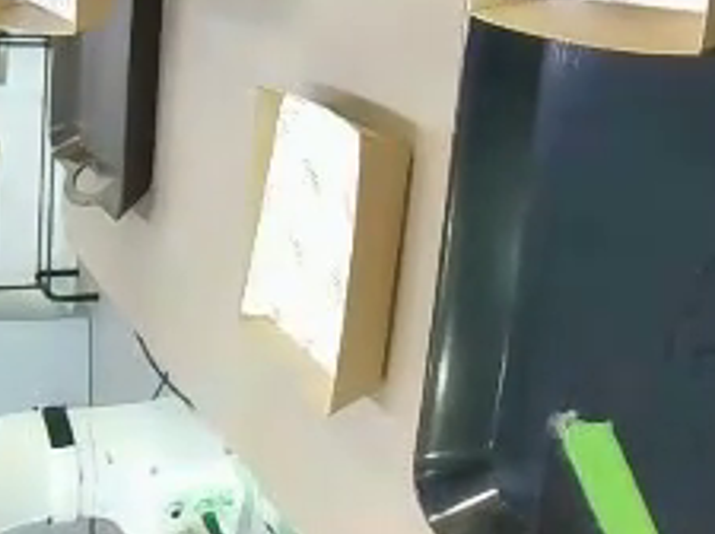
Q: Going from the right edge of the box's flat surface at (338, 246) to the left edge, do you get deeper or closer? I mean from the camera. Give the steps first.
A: Normal (right, down, forward): x=-0.88, y=0.07, z=-0.46
Result: Deeper.
